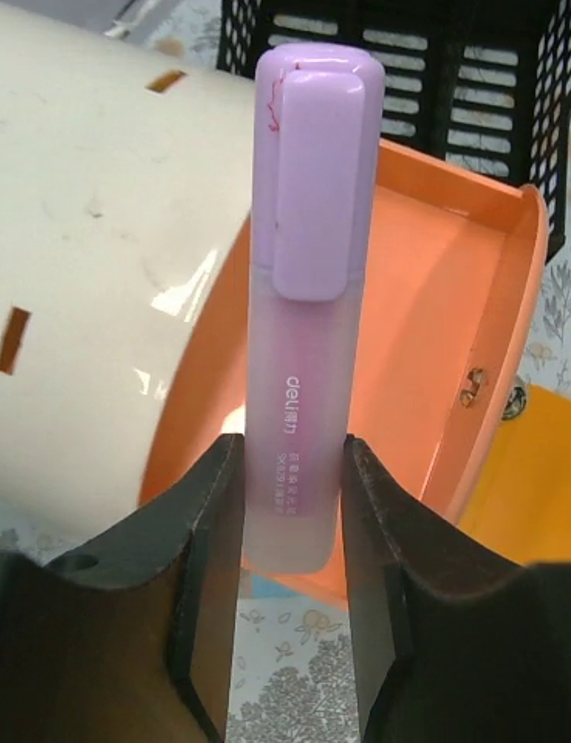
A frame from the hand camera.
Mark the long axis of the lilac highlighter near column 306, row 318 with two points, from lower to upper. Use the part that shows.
column 287, row 573 and column 327, row 44
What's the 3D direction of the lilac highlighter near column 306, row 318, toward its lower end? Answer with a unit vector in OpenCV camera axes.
[-0.06, 0.90, 0.42]
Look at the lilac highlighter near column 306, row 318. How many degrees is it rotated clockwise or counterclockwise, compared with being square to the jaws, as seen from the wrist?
Clockwise by 4 degrees
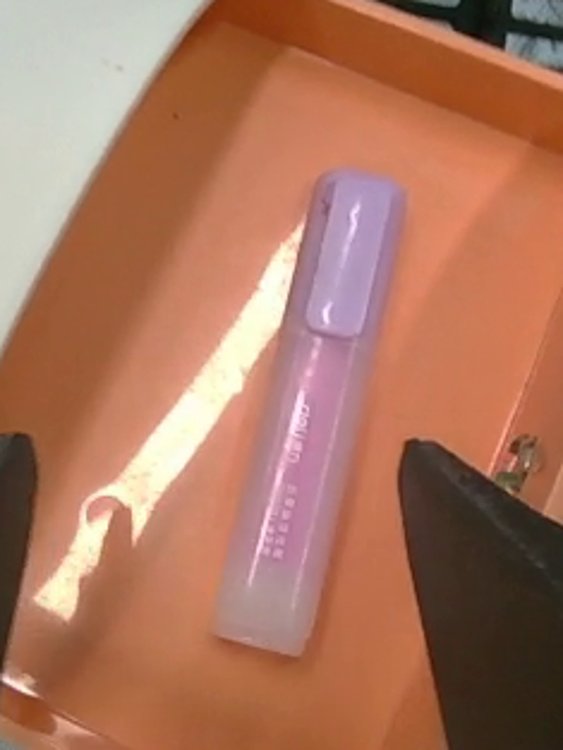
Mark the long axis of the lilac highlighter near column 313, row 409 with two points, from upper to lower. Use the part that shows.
column 370, row 174 and column 255, row 648
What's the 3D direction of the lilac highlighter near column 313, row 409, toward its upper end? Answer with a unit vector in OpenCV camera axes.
[0.24, -0.95, 0.21]
